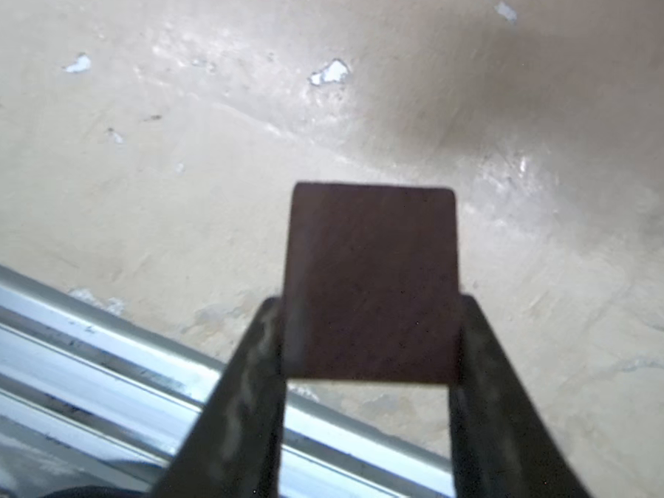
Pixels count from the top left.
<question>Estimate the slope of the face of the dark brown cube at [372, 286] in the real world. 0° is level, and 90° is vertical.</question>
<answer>38°</answer>
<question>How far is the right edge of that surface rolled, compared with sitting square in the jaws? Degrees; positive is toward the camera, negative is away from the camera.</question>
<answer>1</answer>
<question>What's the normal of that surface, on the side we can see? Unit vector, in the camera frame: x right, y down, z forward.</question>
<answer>x=-0.08, y=-0.05, z=-1.00</answer>
